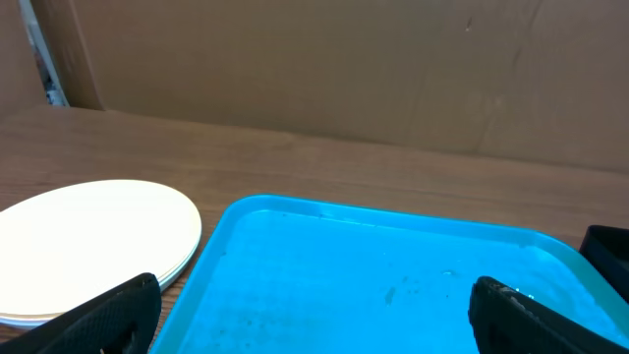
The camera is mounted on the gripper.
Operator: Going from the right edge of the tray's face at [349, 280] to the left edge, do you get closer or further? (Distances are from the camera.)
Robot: Closer.
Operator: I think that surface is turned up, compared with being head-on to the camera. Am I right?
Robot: Yes.
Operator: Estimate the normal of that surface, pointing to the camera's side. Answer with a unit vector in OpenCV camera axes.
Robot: (0.11, -0.86, -0.51)
